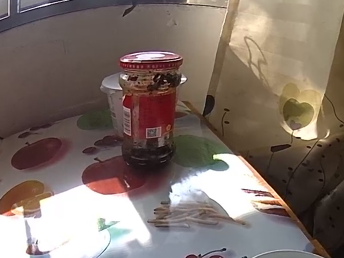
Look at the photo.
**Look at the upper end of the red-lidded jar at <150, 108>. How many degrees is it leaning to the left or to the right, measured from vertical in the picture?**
right by 3 deg

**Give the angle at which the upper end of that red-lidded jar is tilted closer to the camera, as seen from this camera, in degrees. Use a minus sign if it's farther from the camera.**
21

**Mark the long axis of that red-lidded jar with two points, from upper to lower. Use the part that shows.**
<154, 51> and <148, 167>

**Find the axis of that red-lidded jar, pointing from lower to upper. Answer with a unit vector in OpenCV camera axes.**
x=0.06, y=-0.91, z=-0.40

